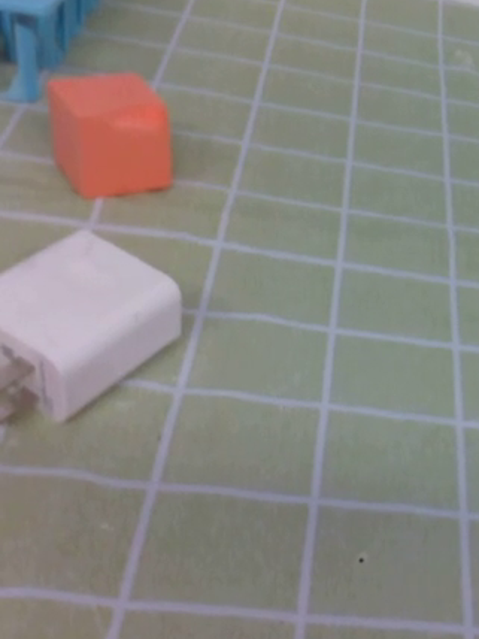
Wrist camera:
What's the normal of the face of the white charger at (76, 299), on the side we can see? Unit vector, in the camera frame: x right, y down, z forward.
x=0.10, y=-0.71, z=-0.70
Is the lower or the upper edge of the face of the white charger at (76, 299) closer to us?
Lower
